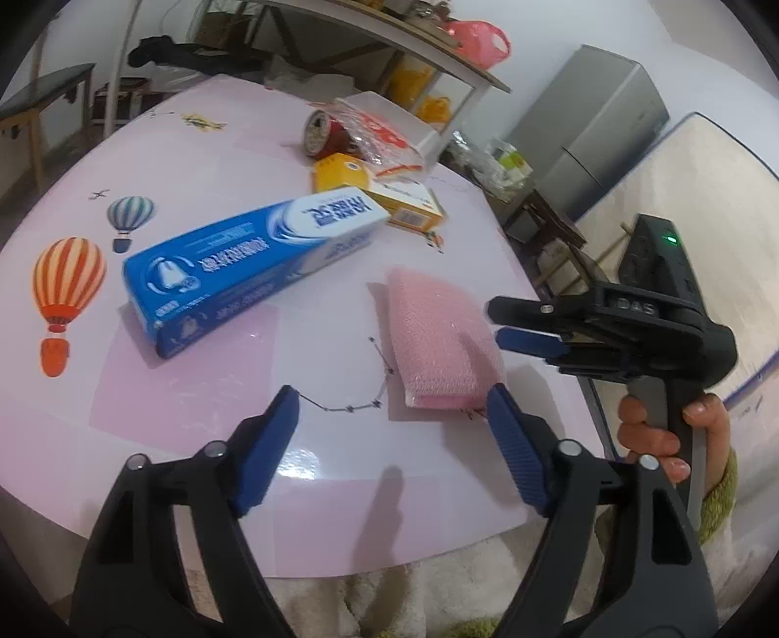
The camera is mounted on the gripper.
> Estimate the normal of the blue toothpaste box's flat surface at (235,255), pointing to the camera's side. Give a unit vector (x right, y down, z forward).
(0.50, -0.55, -0.67)
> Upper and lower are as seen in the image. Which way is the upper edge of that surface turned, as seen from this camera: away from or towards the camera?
away
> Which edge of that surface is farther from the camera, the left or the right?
right
